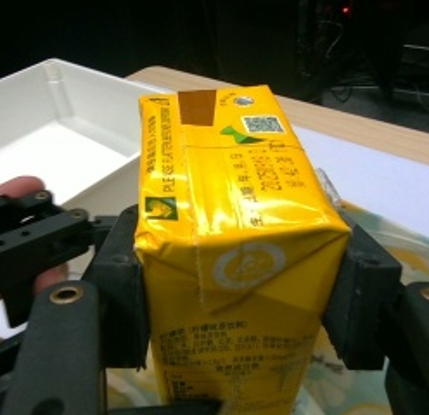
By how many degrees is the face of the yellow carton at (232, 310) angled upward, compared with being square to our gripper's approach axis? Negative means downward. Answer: -16
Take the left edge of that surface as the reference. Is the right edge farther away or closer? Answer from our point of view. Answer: Farther away
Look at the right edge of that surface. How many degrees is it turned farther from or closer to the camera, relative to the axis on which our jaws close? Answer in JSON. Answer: {"direction": "farther", "degrees": 5}
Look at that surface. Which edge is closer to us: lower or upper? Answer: Upper
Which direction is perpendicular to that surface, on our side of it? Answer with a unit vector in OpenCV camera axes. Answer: (0.13, 0.56, -0.82)
